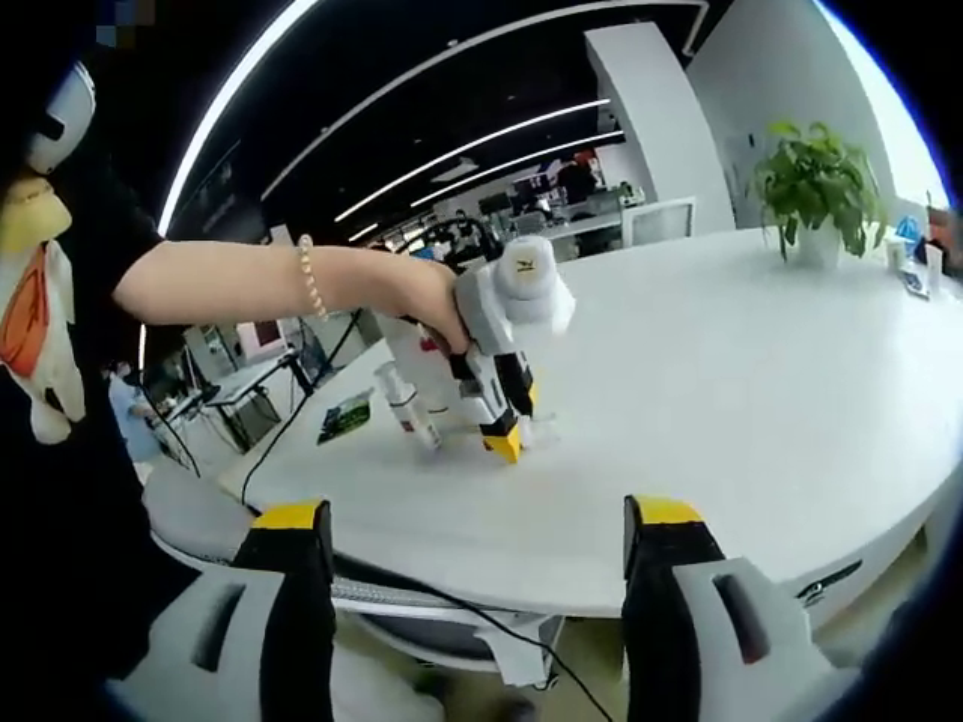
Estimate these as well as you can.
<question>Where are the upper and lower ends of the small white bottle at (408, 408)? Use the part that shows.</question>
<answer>(381, 366) and (435, 449)</answer>
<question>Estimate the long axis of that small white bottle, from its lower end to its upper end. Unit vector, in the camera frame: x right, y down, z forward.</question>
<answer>[-0.44, -0.84, -0.31]</answer>
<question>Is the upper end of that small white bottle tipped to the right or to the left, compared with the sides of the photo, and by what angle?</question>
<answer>33° left.</answer>
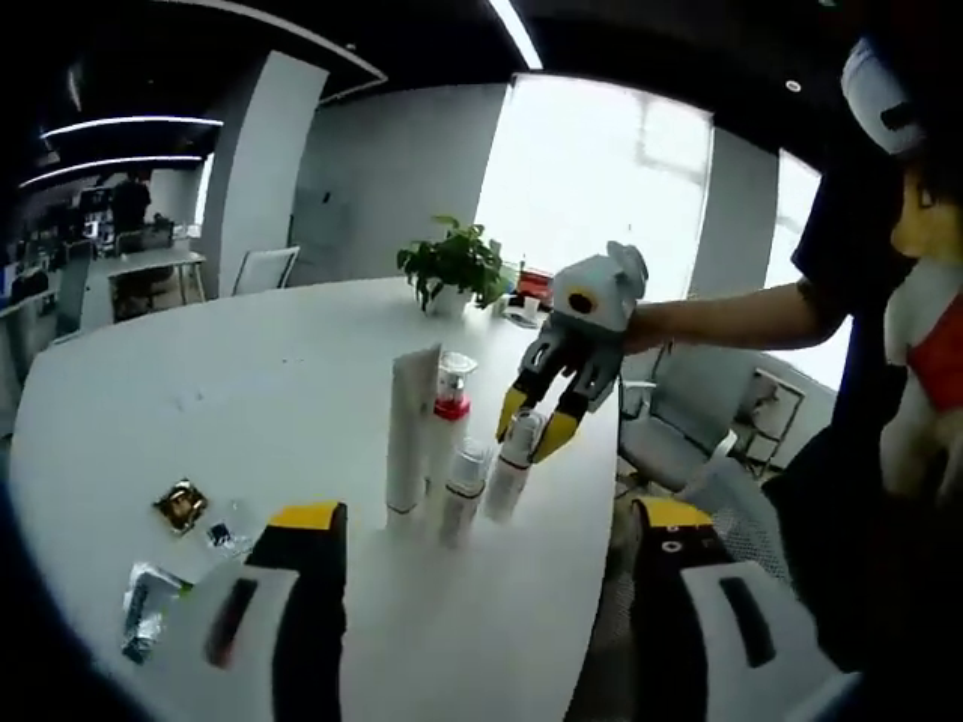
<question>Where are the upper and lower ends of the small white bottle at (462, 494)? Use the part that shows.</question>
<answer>(477, 442) and (446, 546)</answer>
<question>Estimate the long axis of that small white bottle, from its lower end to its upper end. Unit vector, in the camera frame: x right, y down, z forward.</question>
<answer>[0.24, -0.91, -0.34]</answer>
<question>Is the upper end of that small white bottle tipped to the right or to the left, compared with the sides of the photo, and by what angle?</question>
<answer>17° right.</answer>
